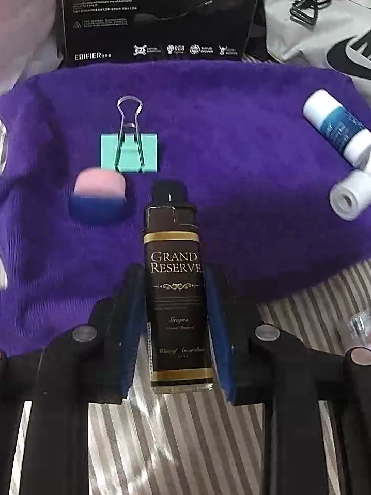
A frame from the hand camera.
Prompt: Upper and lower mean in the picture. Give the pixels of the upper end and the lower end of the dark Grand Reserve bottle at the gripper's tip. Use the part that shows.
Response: x=166, y=180 and x=181, y=392

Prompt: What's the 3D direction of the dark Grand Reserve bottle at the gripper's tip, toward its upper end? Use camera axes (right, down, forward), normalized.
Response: [-0.08, -0.93, 0.36]

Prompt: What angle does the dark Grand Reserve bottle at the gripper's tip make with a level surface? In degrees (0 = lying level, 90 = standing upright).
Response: 5°

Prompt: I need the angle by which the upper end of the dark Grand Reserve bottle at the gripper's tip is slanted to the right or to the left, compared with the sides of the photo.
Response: 4° left

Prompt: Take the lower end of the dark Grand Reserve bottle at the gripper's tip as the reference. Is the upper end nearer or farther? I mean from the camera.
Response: farther

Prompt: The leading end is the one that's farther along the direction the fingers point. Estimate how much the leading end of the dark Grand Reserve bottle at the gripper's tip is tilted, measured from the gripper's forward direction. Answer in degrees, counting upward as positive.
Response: 44

